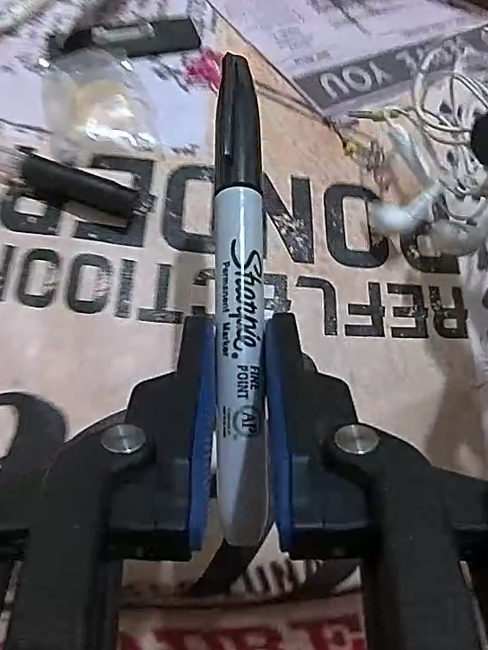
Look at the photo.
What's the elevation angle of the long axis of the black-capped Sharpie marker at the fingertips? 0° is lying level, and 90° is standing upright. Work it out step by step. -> Ends: lower (243, 544); upper (236, 54)
Axis, upper to lower (right, down, forward): (0.02, 0.97, -0.26)
Up: (0.17, -0.36, -0.92)
Result: 6 deg
